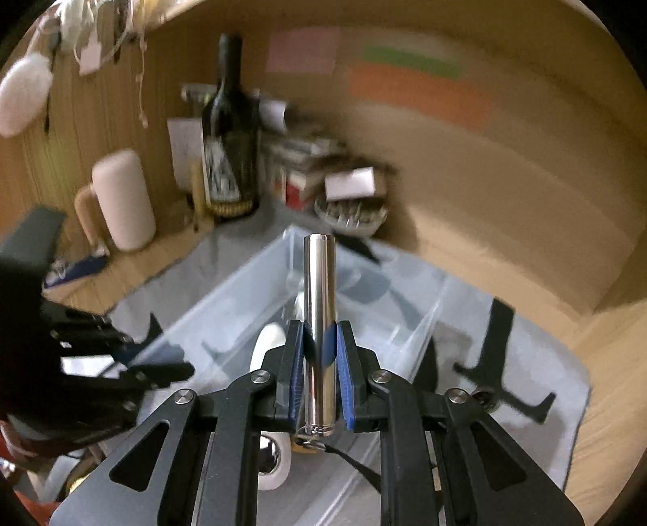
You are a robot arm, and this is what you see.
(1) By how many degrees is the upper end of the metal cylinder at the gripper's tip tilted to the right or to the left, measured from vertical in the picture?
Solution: Right by 2°.
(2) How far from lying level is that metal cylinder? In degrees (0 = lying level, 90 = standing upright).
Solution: 40°.
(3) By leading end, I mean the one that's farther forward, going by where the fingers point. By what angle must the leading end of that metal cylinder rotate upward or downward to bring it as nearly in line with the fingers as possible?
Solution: Turn it down by 69°.
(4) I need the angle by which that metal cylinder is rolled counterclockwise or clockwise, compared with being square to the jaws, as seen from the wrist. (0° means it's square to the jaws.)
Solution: CW by 1°.
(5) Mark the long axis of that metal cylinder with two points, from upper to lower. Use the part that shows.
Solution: (x=322, y=234) and (x=317, y=436)
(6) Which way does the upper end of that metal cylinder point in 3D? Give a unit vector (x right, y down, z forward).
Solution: [0.02, -0.99, 0.12]
